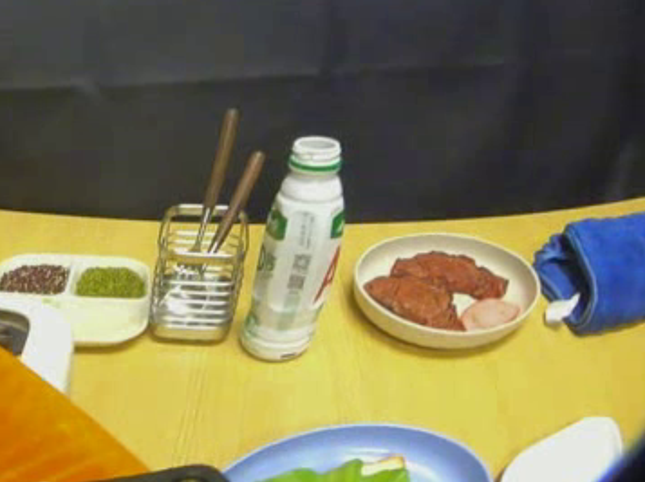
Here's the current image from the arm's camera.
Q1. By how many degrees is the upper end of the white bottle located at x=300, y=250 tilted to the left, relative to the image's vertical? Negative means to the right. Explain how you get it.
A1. Ends: upper x=318, y=135; lower x=268, y=361
Result: -13

